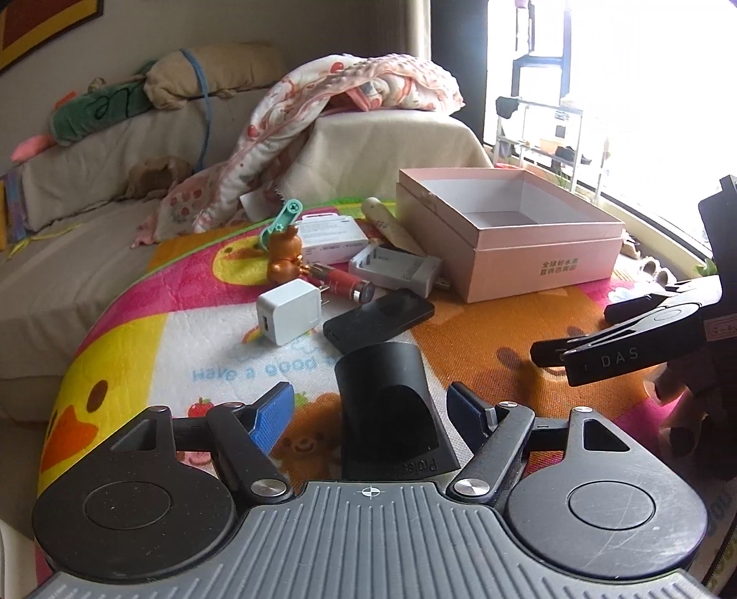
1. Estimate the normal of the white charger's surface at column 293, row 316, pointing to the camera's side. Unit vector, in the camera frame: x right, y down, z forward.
[0.75, 0.33, -0.58]
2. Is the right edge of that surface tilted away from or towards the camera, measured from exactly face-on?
away
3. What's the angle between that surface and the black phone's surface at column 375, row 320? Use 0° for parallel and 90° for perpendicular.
85 degrees
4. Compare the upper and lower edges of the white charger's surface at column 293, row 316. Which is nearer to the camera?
upper
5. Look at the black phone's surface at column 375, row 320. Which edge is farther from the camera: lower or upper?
upper
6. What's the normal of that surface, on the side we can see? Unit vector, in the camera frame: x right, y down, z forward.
[0.03, -0.81, -0.58]
